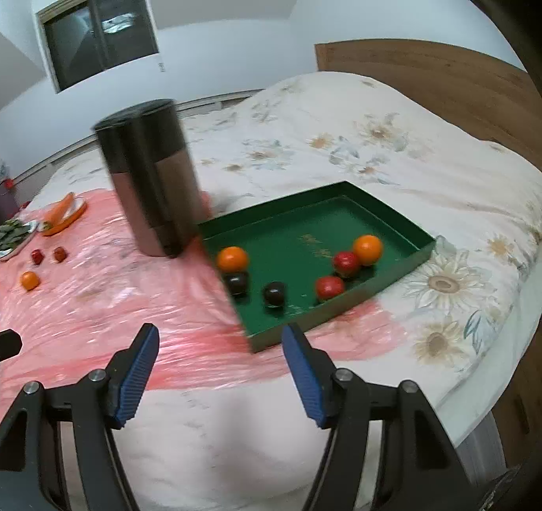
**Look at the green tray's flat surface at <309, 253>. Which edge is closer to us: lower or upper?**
lower

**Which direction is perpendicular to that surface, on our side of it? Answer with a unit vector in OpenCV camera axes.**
[-0.05, -0.75, -0.66]

